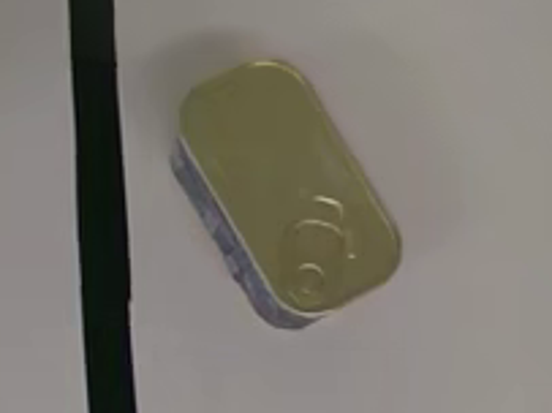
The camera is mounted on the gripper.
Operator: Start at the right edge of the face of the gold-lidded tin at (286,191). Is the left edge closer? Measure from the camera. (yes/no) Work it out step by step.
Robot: Normal (right, down, forward): [0.14, -0.25, -0.96]
Result: Yes.
